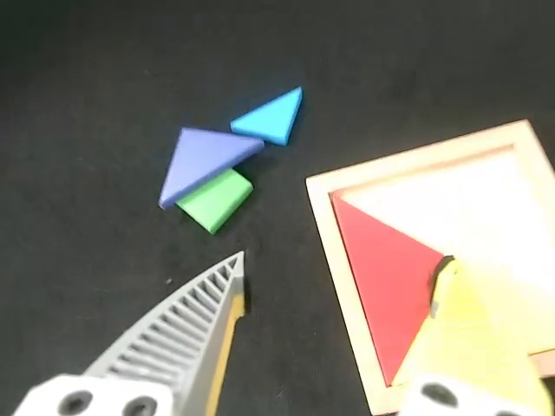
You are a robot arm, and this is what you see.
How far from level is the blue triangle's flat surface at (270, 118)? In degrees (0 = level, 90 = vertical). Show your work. Normal (right, down, forward): x=-0.10, y=-0.28, z=-0.95
Up: x=-0.11, y=-0.28, z=-0.95
Result: 1 degree
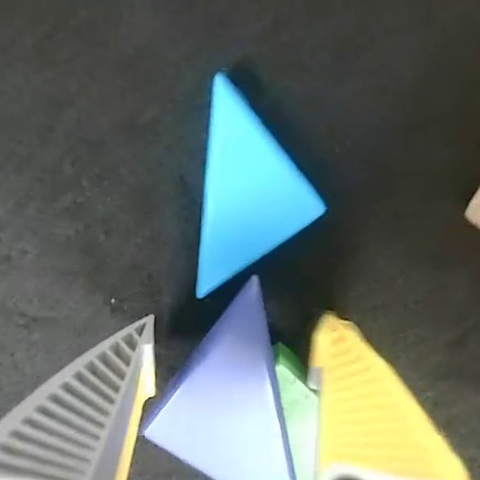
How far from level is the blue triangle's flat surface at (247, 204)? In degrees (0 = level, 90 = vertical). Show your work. Normal (right, down, forward): x=-0.04, y=0.39, z=-0.92
Up: x=-0.02, y=0.37, z=-0.93
Result: 2 degrees
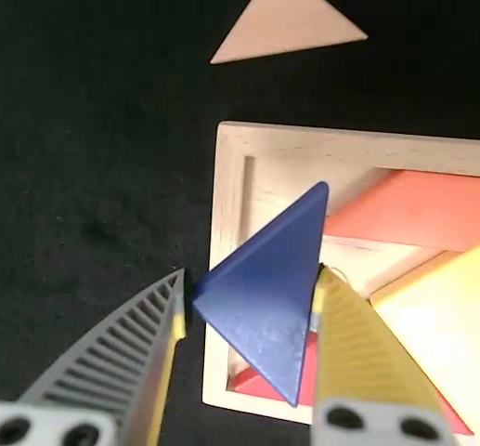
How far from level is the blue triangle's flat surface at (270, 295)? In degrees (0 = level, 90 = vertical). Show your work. Normal (right, down, forward): x=-0.01, y=0.35, z=-0.94
Up: x=-0.15, y=0.36, z=-0.92
Result: 8 degrees
